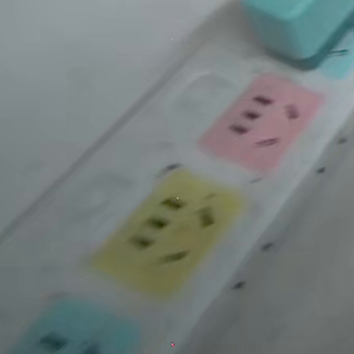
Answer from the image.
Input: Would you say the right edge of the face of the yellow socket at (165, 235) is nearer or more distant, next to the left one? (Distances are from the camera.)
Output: Nearer.
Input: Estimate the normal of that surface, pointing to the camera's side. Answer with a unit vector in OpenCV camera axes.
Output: (-0.37, -0.34, -0.86)
